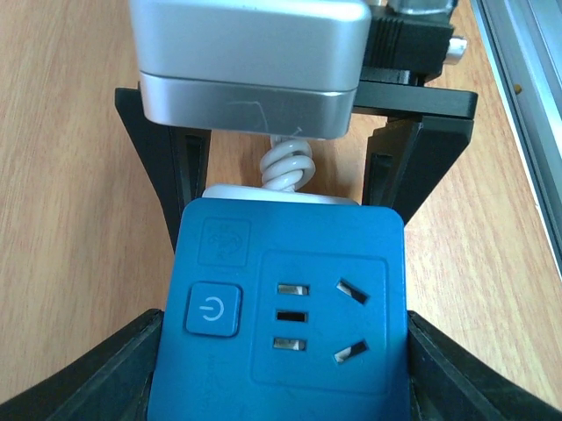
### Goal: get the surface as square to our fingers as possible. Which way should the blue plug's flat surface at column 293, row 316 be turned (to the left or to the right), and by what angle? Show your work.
Normal (right, down, forward): (-0.04, -0.31, -0.95)
Fingers: (0.01, -0.44, 0.90)
Result: turn it 3 degrees to the right

